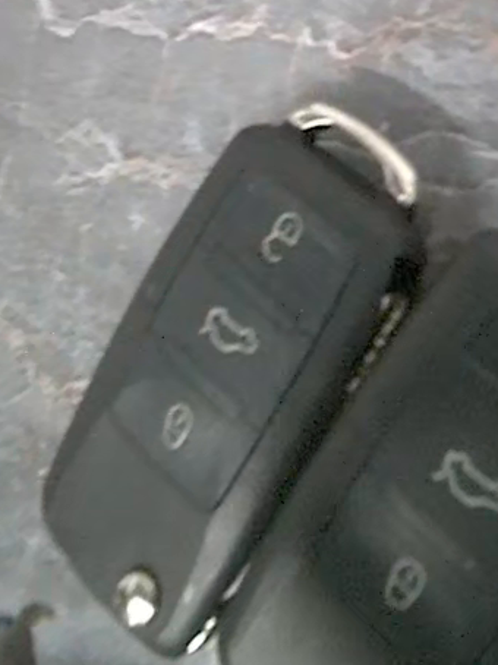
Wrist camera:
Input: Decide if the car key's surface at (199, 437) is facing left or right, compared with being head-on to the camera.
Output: left
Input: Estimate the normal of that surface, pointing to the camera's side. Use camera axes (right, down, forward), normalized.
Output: [-0.48, 0.04, -0.87]
